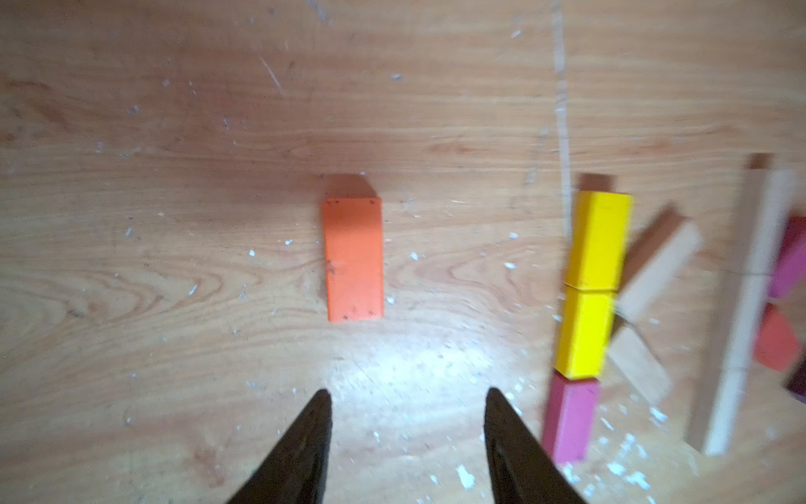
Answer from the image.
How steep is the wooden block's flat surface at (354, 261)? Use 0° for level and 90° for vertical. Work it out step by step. Normal (right, down, forward): (0.22, 0.18, -0.96)
Up: (0.22, 0.20, -0.96)
Result: 1°
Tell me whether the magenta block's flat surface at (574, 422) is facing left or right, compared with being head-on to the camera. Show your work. Normal (right, down, forward): (0.20, 0.21, -0.96)
Result: right
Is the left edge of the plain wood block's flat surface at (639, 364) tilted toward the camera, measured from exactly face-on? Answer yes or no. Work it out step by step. Normal (right, down, forward): (0.20, 0.20, -0.96)
Result: yes
